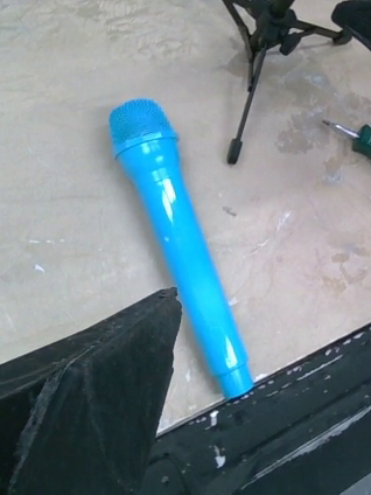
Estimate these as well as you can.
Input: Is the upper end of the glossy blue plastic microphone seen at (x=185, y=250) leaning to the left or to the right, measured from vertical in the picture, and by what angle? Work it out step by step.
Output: Ends: upper (x=127, y=102); lower (x=242, y=394)
Result: Left by 21°.
